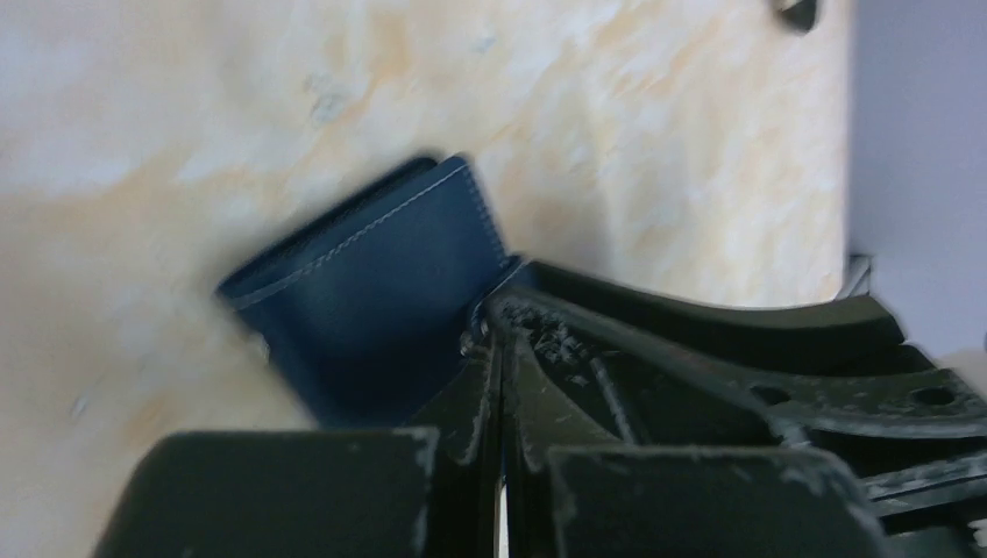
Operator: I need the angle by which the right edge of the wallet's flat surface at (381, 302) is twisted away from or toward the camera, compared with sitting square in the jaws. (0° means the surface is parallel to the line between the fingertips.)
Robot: away from the camera by 40 degrees
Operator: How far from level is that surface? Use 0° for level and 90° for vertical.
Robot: 2 degrees
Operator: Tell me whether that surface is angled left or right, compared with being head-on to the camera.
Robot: right
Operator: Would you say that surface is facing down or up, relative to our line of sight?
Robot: down
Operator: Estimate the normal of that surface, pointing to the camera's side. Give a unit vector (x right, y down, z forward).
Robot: [0.63, 0.16, -0.76]
